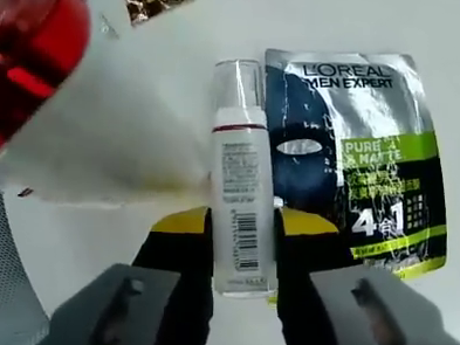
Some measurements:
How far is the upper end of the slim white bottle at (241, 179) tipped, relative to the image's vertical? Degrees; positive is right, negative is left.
-1

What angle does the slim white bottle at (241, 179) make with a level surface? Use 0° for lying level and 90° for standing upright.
2 deg

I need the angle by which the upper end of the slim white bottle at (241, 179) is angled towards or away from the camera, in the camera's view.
11 deg away from the camera

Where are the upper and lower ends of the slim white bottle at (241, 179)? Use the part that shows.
(240, 60) and (244, 296)

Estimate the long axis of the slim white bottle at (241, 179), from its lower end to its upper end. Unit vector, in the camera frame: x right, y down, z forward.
[0.00, -0.99, 0.17]

